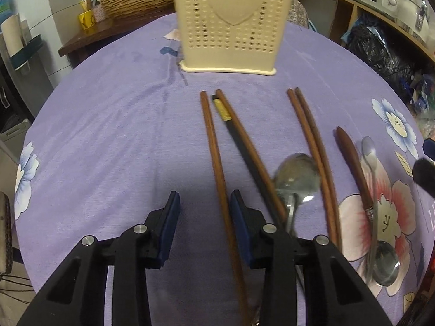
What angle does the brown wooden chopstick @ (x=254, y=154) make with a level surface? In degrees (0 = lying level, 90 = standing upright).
0 degrees
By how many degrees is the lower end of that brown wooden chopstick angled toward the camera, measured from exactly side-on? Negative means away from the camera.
31
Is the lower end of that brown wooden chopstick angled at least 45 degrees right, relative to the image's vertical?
no
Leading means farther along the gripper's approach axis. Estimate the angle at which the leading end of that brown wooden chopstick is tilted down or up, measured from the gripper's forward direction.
up by 40 degrees
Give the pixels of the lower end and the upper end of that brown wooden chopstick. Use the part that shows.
(x=285, y=222) and (x=217, y=89)
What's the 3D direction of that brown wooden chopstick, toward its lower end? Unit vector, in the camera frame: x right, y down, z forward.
(0.32, 0.83, -0.47)
